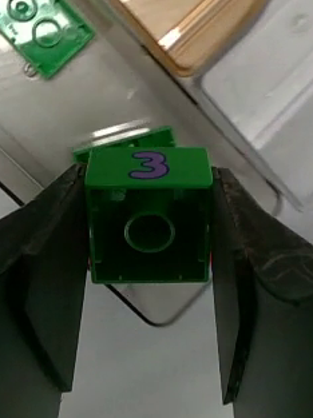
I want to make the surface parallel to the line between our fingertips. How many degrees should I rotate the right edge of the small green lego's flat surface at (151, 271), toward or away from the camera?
turn it 5° toward the camera

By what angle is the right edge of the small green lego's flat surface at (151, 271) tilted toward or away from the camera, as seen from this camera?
3° away

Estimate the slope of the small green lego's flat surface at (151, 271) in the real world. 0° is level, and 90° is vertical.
18°

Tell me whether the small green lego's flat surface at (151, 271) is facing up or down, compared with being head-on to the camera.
down

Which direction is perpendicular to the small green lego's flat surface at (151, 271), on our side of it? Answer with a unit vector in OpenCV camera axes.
[0.05, 0.50, -0.87]

